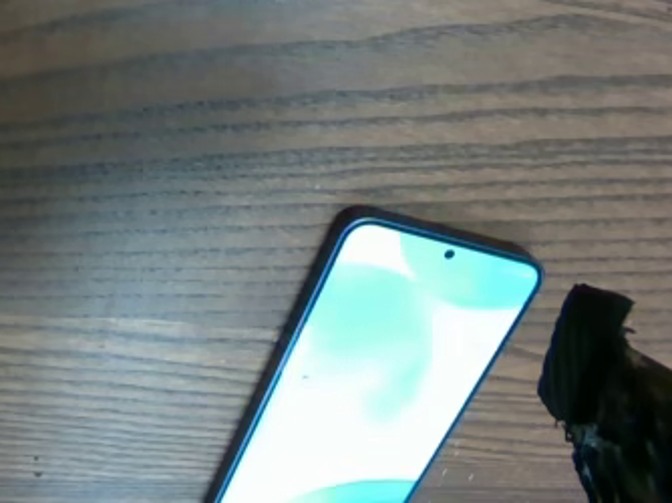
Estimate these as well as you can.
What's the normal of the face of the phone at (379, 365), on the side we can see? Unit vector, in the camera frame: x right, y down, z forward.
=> [0.27, 0.53, -0.80]
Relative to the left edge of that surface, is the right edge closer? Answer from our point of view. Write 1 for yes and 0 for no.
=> 0
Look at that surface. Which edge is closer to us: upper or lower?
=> upper
